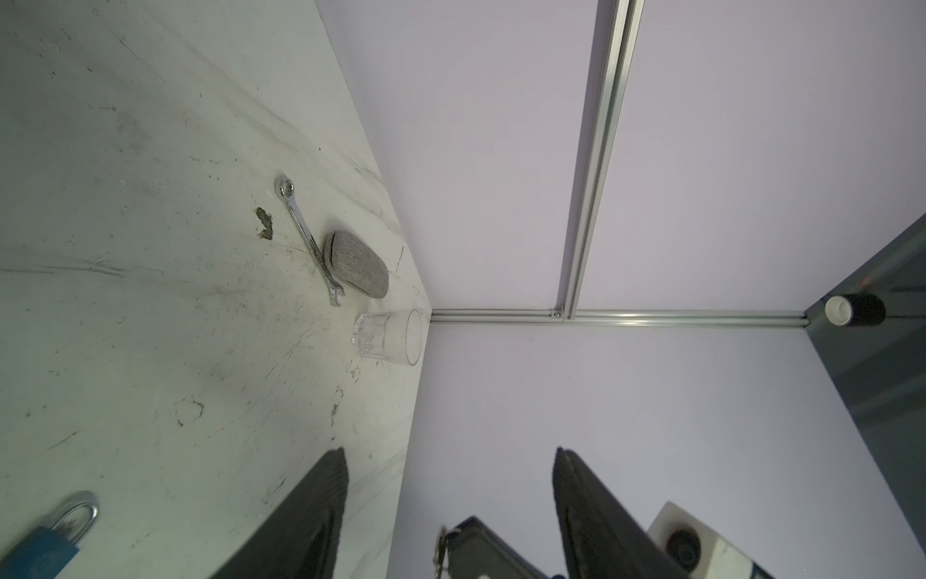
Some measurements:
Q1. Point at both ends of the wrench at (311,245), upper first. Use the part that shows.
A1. (278,178) and (342,305)

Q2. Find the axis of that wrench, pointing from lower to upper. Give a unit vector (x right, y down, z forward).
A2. x=-0.13, y=-0.72, z=-0.68

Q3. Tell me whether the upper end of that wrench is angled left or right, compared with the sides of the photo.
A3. left

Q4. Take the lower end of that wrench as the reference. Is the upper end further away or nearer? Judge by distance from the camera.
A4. nearer

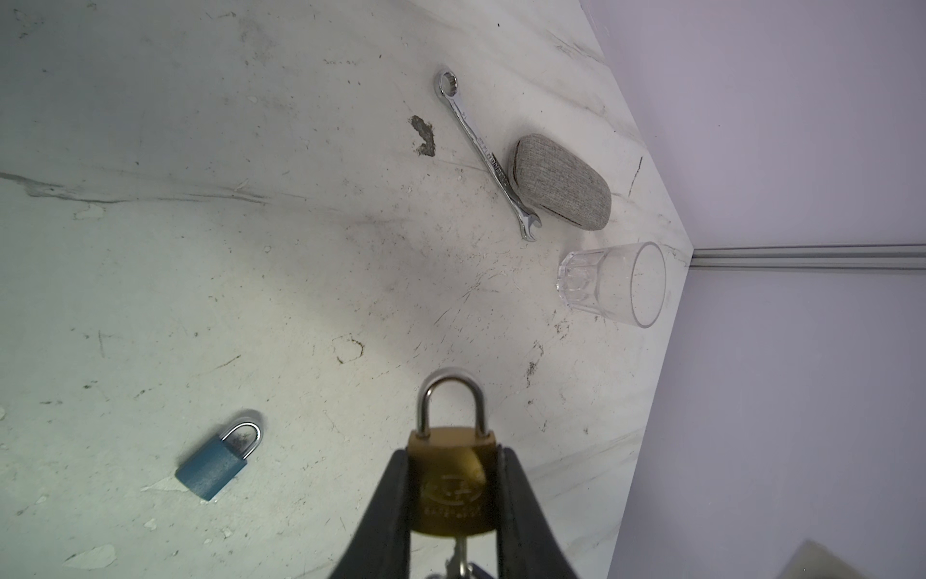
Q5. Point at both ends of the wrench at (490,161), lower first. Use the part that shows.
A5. (538,238) and (436,74)

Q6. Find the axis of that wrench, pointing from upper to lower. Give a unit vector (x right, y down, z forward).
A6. x=0.58, y=0.62, z=0.52

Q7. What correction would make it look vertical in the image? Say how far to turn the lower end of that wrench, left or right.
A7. turn it left by 32°

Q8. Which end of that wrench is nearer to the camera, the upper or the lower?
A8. upper

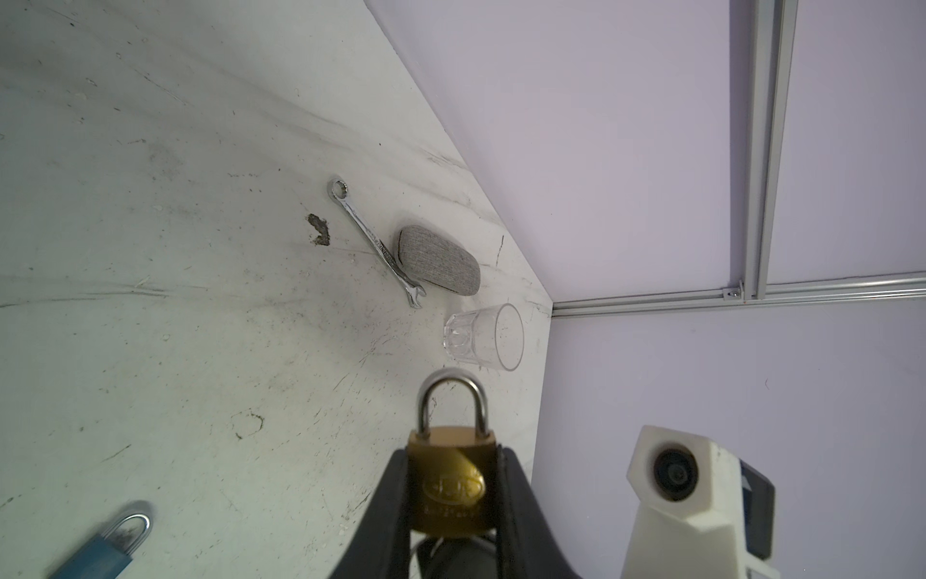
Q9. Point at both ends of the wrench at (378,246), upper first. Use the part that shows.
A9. (328,181) and (423,304)

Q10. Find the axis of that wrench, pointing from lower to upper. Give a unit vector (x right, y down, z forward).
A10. x=-0.47, y=-0.68, z=-0.57

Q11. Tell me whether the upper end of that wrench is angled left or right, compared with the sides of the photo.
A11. left

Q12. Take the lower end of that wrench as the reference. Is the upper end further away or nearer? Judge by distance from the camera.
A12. nearer

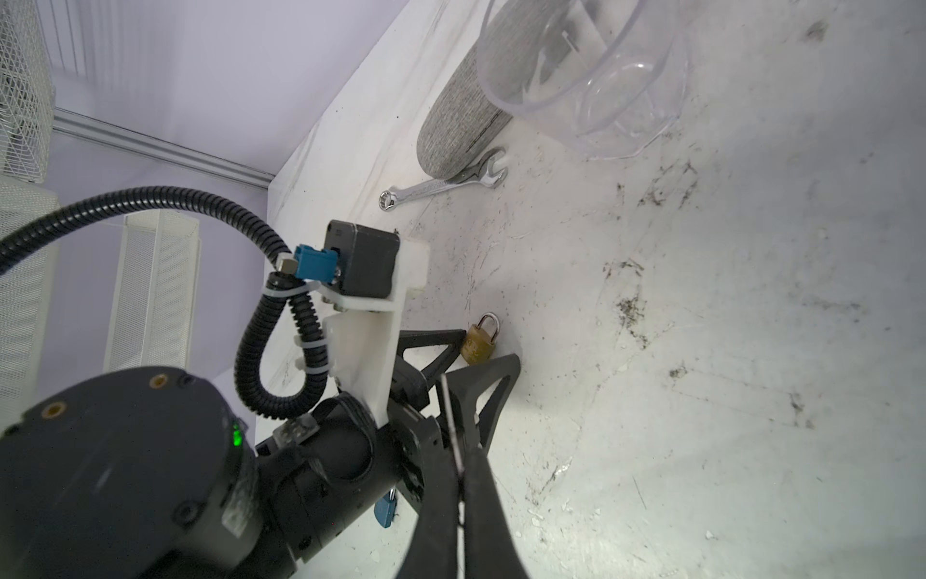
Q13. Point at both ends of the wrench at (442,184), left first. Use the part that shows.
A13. (378,202) and (507,165)

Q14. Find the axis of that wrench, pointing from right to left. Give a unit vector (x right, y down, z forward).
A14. x=-0.72, y=-0.03, z=0.70

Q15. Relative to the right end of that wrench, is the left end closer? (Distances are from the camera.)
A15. no

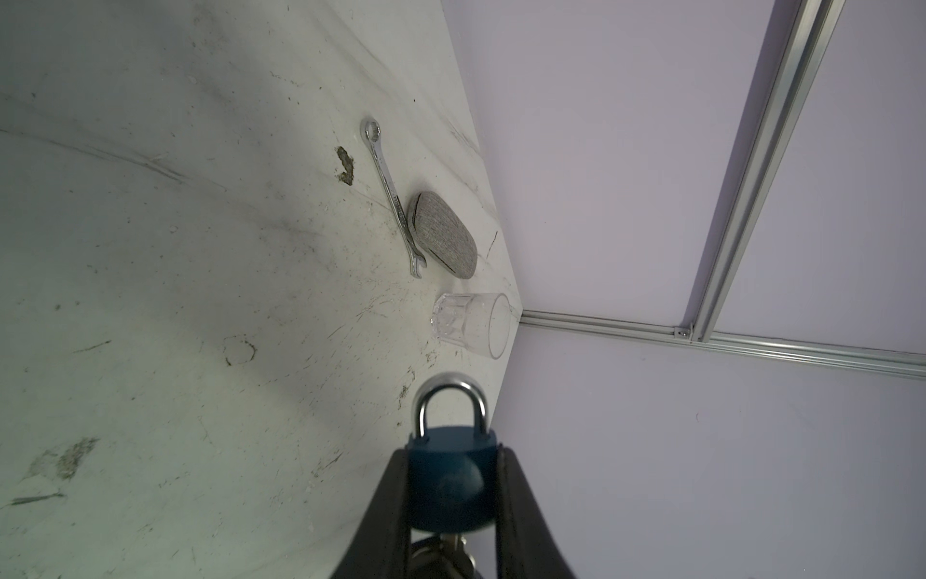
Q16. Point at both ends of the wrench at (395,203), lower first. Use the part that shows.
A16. (422,277) and (364,119)

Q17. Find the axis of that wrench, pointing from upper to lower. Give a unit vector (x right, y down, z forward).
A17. x=0.24, y=0.76, z=0.60

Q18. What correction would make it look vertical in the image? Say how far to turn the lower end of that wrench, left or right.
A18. turn it left by 20°

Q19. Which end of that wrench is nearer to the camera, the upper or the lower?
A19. upper

